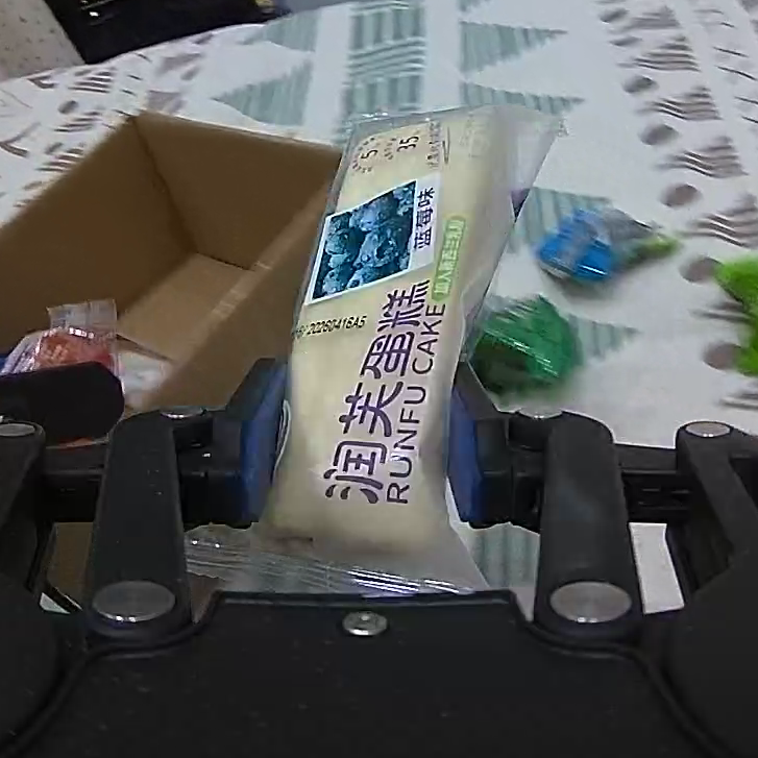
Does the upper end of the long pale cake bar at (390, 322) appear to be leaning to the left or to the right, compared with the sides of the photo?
right
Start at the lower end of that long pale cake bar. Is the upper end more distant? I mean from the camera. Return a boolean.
true
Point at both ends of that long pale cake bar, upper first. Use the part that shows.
(448, 91) and (328, 551)
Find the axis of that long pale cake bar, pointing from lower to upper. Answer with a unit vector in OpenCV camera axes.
(0.23, -0.89, 0.40)
